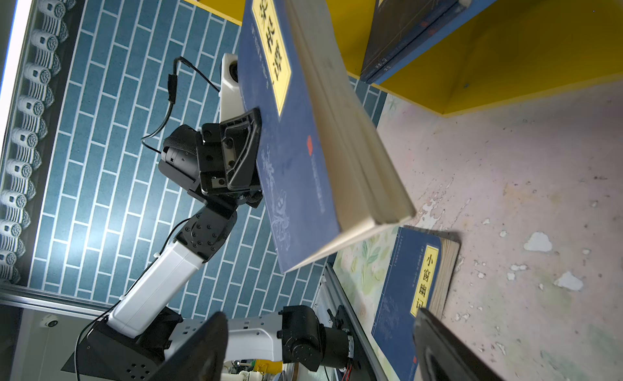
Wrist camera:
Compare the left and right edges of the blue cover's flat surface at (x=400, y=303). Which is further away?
The left edge.
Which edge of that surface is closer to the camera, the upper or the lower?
The lower edge.
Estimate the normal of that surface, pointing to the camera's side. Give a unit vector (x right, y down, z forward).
[-0.95, -0.29, -0.08]
